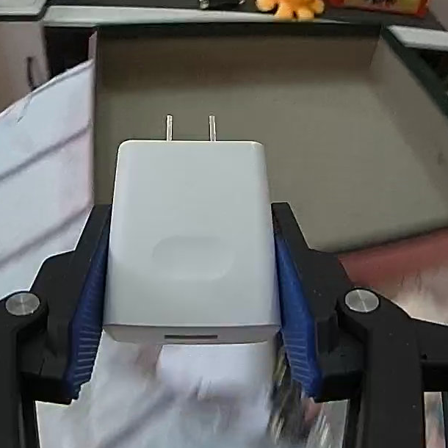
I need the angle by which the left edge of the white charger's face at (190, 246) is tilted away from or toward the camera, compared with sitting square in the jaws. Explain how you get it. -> Normal (right, down, forward): x=0.06, y=-0.41, z=-0.91
Line between the fingertips: x=1.00, y=-0.01, z=0.10
Result: Away by 1 deg
